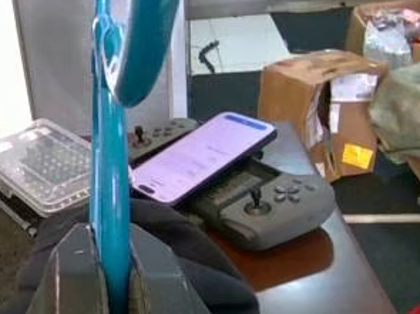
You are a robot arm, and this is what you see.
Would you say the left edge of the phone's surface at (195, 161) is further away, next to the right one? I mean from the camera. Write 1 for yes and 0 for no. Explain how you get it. Normal (right, down, forward): x=-0.10, y=-0.83, z=-0.55
Result: 1
